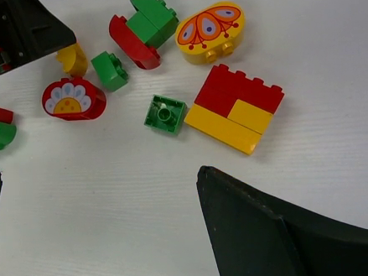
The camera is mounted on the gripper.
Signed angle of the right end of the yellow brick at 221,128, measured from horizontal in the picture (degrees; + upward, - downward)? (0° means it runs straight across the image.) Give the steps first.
Ends: right 256,145; left 188,112
Result: -26

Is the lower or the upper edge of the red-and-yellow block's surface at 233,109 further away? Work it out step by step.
Normal (right, down, forward): (-0.14, -0.11, -0.98)
Result: Upper.

